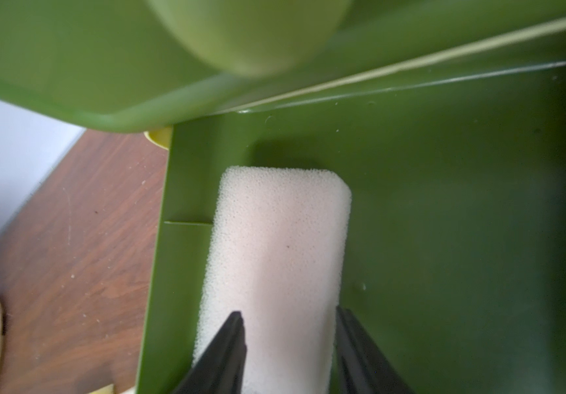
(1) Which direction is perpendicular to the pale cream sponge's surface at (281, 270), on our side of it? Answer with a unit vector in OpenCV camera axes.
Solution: x=-0.41, y=-0.19, z=-0.89
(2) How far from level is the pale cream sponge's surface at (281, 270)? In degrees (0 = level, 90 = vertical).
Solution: 3°.
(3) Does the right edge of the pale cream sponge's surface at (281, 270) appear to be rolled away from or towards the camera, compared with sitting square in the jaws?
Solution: Towards the camera.
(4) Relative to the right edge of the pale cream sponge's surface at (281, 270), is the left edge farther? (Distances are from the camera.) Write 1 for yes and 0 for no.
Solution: 1
